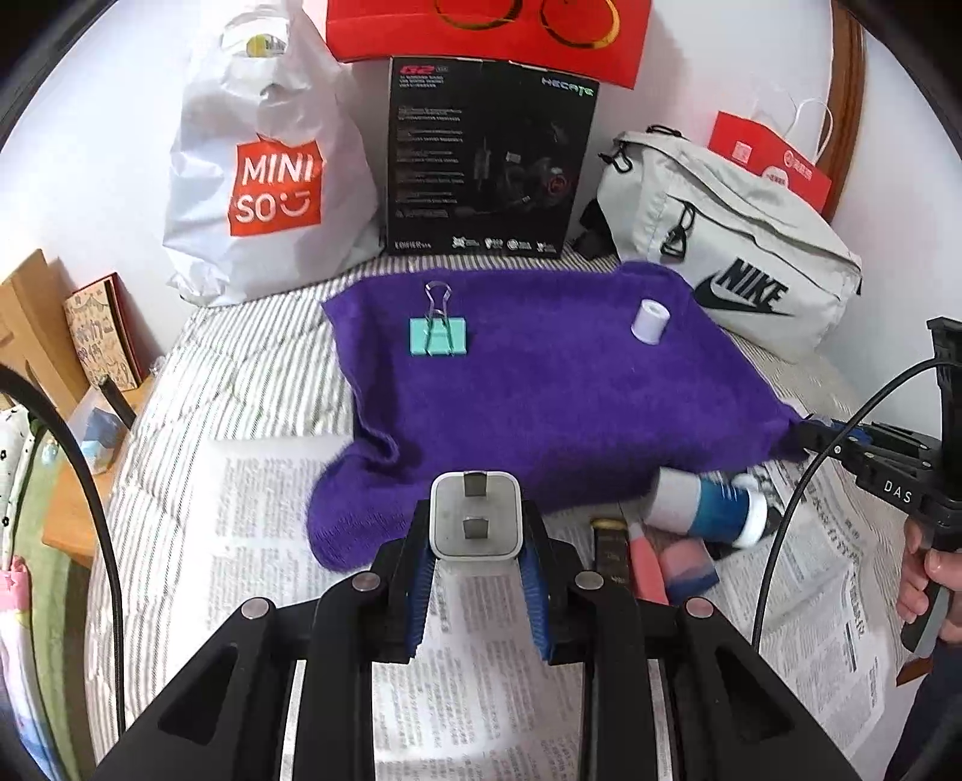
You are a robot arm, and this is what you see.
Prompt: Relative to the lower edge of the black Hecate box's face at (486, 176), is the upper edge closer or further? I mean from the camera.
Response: closer

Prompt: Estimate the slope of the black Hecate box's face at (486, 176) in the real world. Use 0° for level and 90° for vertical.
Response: 89 deg

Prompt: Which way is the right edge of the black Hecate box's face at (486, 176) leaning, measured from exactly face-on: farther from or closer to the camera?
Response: farther

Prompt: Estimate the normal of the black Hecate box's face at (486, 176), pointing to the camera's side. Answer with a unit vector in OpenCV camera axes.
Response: [0.16, 0.73, -0.66]

